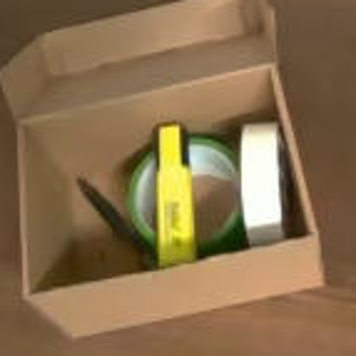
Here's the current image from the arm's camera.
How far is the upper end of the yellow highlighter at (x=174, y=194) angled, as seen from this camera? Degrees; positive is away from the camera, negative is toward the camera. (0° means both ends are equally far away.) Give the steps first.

Ends: upper (x=172, y=125); lower (x=176, y=264)
Axis, lower to upper (right, down, forward): x=-0.03, y=-0.95, z=0.30
Result: 16

